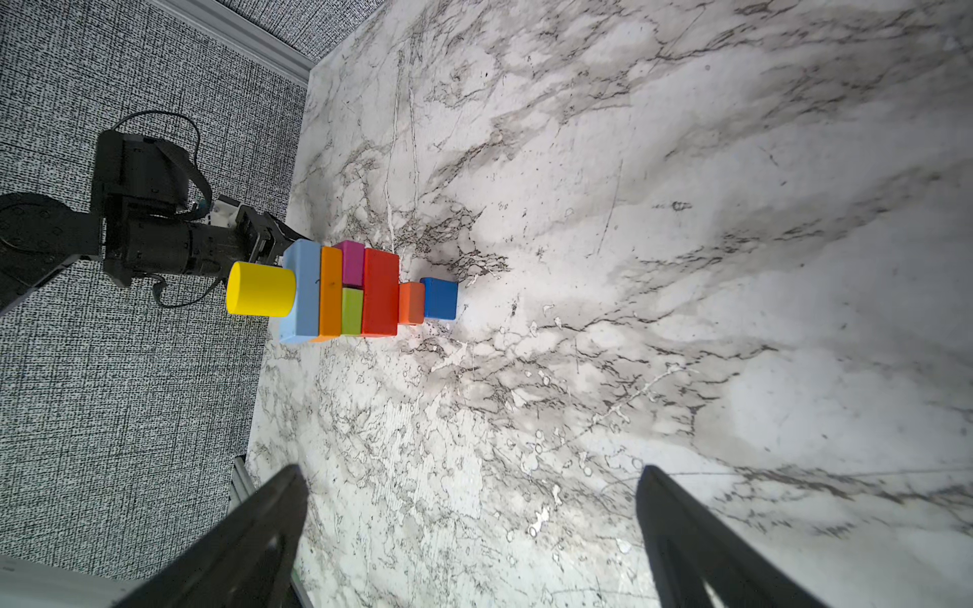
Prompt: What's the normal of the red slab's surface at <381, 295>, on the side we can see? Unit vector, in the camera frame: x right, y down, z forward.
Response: [0.74, -0.11, -0.66]

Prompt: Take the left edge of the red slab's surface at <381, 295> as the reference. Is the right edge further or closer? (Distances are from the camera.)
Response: Further

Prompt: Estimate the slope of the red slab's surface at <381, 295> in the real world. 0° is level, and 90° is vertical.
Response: 89 degrees

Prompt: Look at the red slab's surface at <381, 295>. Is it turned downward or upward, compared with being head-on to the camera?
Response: Upward

